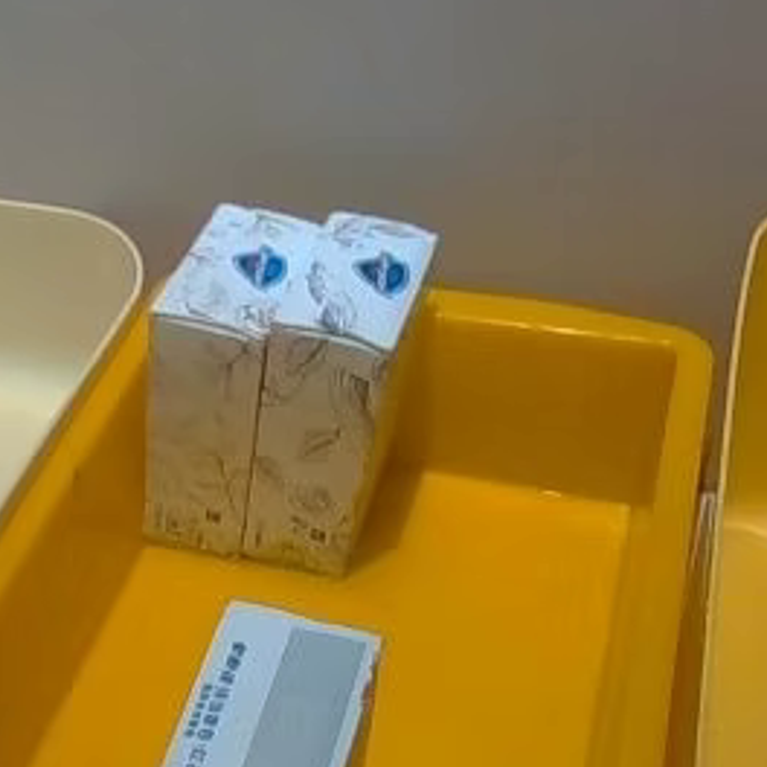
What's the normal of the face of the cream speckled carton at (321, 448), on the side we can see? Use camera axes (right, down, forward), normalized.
(-0.20, 0.60, -0.77)

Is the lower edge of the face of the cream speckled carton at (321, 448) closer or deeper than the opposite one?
deeper

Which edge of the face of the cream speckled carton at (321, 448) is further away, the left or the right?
the left edge

